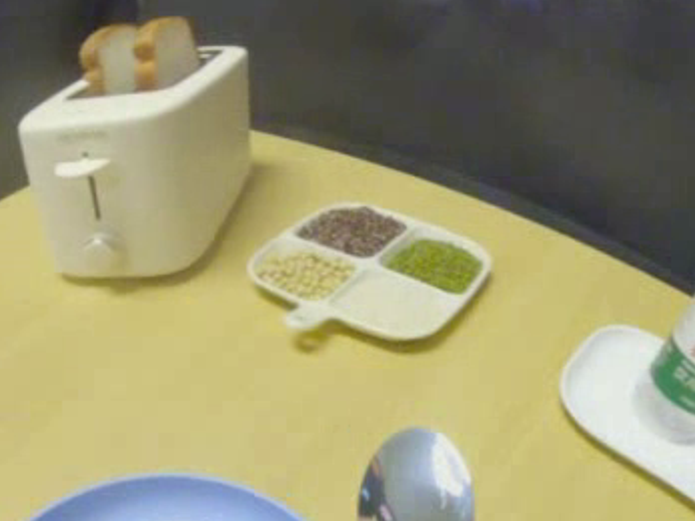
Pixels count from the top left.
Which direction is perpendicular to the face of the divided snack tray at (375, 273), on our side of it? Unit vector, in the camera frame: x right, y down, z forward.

x=0.08, y=-0.80, z=-0.59

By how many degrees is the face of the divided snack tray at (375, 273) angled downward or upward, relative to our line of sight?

Upward by 52 degrees.

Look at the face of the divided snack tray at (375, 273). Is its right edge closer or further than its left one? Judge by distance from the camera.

Further.

